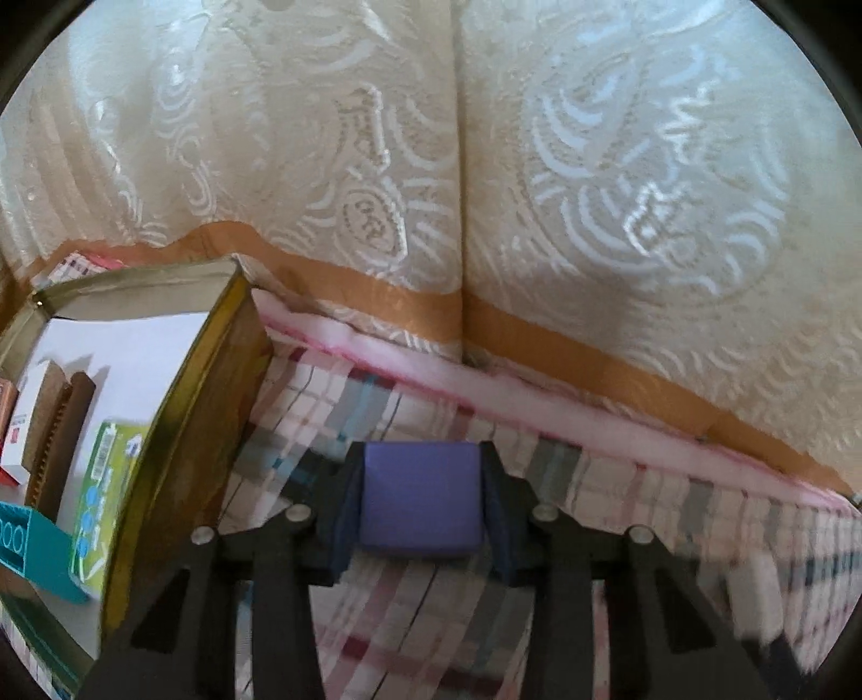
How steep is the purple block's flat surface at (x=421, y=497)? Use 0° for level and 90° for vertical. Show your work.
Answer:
Normal (right, down, forward): (-0.01, -0.59, -0.81)
Up: (0.04, -0.62, -0.78)
Result: 4°
